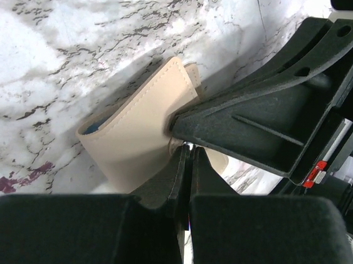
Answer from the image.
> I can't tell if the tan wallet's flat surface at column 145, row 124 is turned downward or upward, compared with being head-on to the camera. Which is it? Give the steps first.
Normal (right, down, forward): (0.63, 0.34, -0.70)
Result: downward
